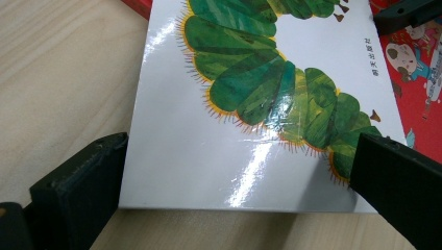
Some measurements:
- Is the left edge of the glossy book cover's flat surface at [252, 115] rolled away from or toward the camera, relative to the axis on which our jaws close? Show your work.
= Normal (right, down, forward): (0.21, -0.32, -0.92)
Line between the fingertips: (1.00, 0.00, 0.00)
Result: toward the camera
